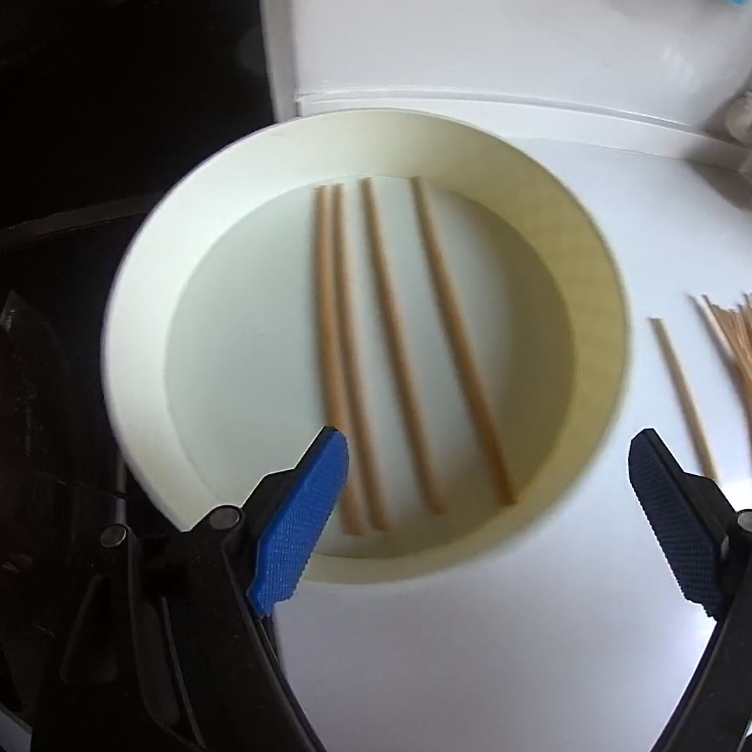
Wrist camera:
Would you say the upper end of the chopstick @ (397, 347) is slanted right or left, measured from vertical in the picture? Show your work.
Ends: upper (366, 178); lower (438, 515)
Result: left

